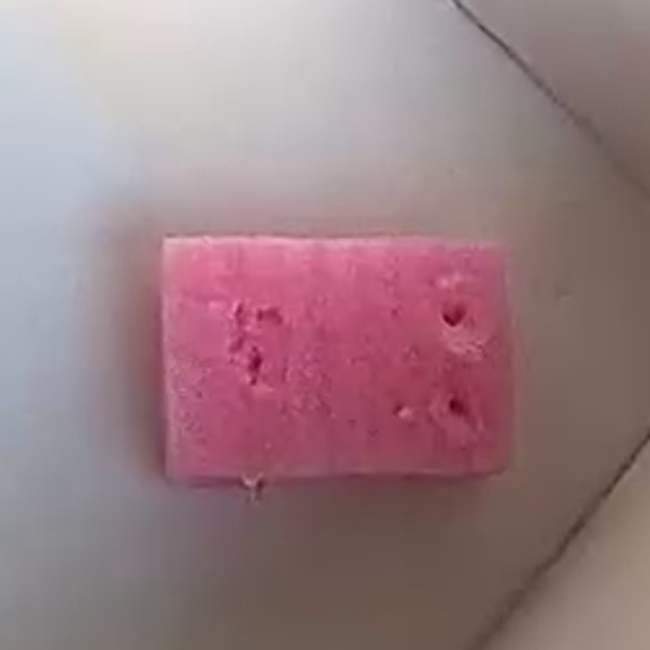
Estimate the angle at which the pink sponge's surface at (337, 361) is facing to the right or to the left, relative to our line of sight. Right by 14°
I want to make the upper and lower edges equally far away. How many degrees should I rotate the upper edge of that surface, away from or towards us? Turn it towards us by 5°
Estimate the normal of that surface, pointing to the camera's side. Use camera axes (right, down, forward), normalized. x=0.23, y=-0.10, z=-0.97
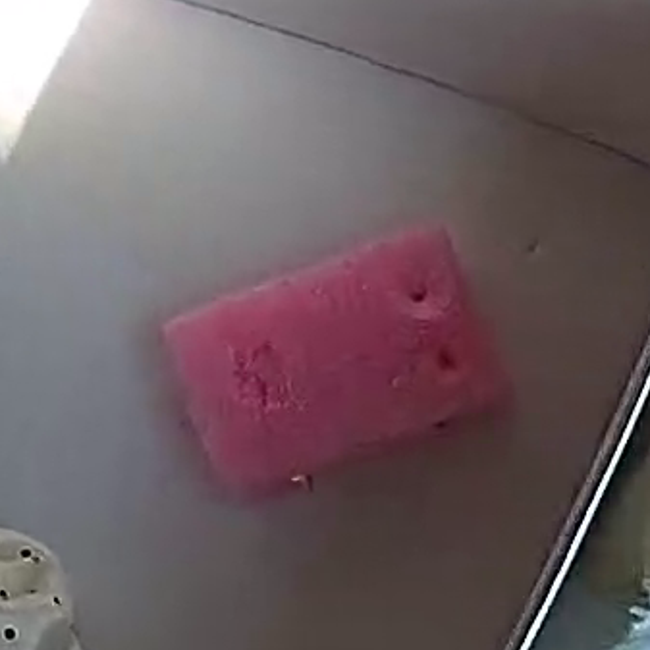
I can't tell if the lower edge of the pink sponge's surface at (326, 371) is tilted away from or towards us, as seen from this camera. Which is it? Towards
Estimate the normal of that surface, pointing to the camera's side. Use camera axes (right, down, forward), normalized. x=-0.15, y=-0.18, z=-0.97
